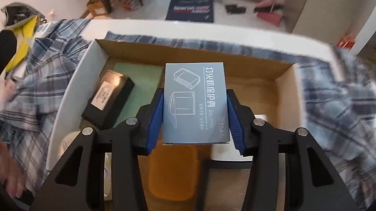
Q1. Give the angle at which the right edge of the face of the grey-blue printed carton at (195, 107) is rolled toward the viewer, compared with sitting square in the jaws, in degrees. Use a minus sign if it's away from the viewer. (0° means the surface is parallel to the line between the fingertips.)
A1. 2

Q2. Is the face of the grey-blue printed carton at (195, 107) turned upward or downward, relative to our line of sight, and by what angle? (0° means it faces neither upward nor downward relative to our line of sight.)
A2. up by 11°

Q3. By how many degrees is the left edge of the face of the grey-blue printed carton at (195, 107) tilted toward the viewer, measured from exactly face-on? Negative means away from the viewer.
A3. -2

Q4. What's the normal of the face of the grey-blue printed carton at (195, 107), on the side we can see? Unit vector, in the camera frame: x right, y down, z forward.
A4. (-0.07, -0.21, -0.98)

